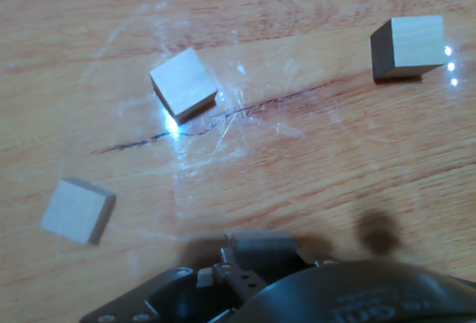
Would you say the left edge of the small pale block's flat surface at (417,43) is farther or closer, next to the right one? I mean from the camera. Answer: Closer.
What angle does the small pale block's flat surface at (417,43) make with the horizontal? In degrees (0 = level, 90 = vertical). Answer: 2 degrees.
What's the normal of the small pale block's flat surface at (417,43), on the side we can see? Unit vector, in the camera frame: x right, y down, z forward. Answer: [0.07, -0.01, -1.00]
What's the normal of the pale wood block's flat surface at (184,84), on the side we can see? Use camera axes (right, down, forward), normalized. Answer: [0.10, -0.01, -0.99]
